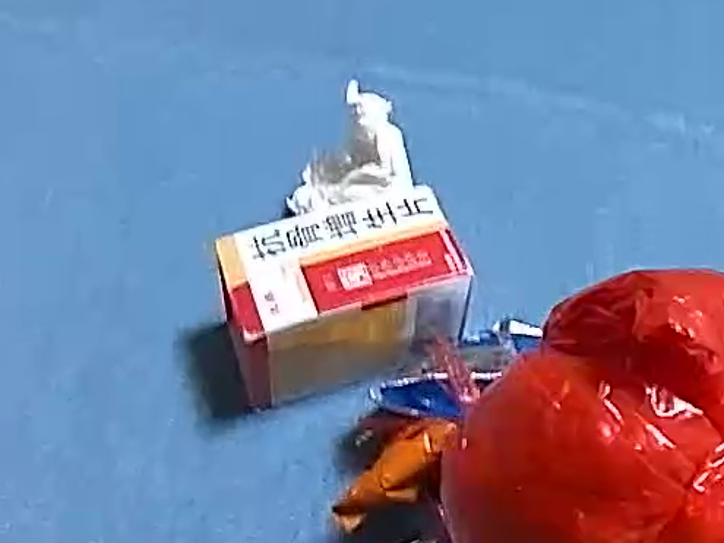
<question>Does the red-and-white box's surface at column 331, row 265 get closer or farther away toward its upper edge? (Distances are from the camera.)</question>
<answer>Farther away.</answer>
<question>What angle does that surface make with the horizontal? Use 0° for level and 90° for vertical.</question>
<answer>1°.</answer>
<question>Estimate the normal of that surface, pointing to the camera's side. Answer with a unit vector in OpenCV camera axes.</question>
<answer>(0.01, -0.69, -0.72)</answer>
